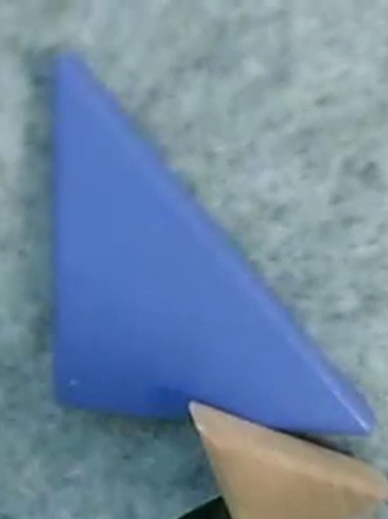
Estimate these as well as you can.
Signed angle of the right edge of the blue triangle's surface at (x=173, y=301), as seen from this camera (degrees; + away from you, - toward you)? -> -10
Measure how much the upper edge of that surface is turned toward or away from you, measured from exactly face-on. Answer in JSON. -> {"direction": "toward", "degrees": 12}
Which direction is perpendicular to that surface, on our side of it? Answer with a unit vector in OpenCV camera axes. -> x=-0.14, y=0.16, z=-0.98
